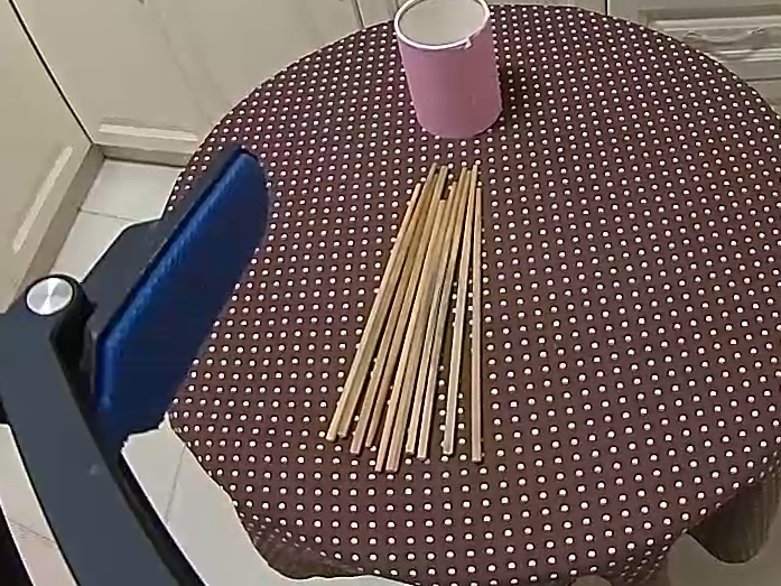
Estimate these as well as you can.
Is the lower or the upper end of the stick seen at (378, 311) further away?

the upper end

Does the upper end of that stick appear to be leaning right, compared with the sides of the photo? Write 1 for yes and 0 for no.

1

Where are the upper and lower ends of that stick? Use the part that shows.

(424, 179) and (334, 442)

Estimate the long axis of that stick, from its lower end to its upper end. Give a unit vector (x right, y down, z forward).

[0.30, -0.86, 0.41]

